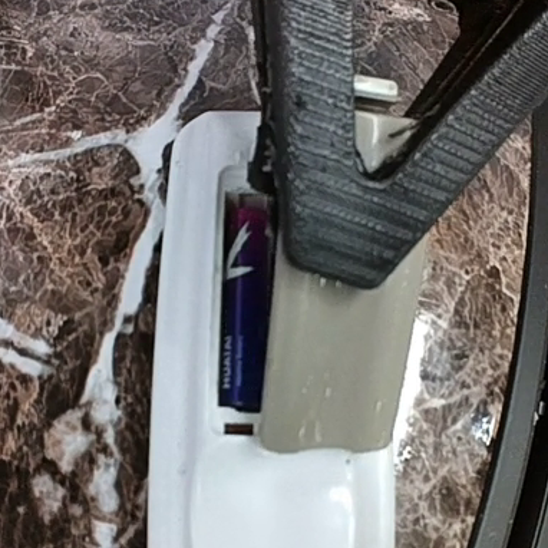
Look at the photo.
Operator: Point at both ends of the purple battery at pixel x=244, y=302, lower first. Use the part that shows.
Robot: x=237, y=411 and x=252, y=194
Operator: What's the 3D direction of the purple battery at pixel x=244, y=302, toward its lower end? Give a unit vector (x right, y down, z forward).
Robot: (-0.05, 0.91, -0.42)
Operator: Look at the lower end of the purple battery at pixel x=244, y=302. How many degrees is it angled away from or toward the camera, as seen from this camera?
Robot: 22 degrees toward
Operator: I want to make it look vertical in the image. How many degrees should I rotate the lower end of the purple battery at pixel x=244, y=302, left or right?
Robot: turn it 4 degrees right
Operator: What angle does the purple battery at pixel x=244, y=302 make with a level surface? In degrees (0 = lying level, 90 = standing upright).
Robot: 1 degree
